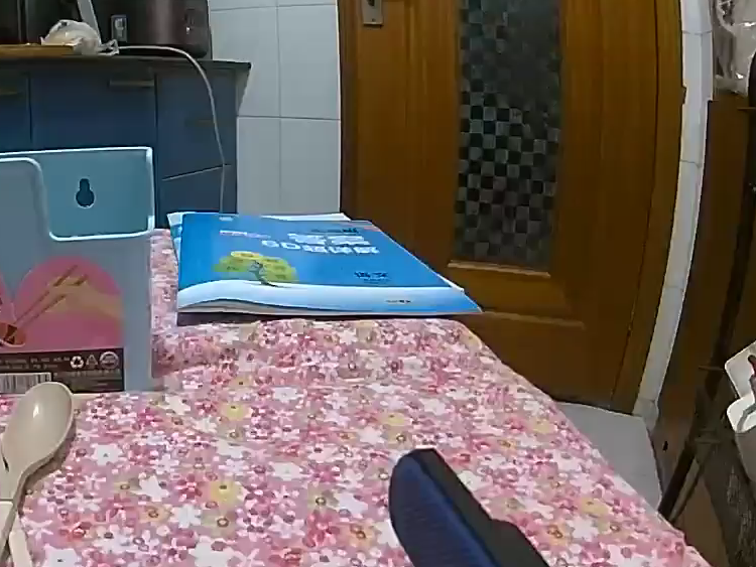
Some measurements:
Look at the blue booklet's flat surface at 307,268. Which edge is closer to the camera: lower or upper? Lower.
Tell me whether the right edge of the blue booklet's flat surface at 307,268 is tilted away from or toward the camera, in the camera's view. Away.
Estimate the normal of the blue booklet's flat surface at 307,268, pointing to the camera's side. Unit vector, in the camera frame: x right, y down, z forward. (0.14, -0.95, -0.27)
